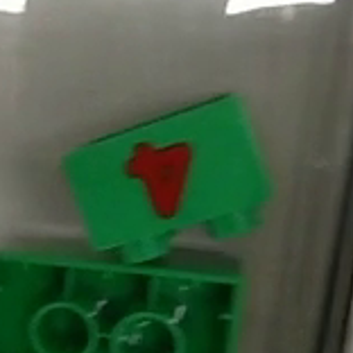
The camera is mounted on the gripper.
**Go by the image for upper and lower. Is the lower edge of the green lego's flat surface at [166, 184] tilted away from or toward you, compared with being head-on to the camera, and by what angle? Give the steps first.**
Normal (right, down, forward): (-0.07, 0.07, -1.00)
Result: Away from me by 4 degrees

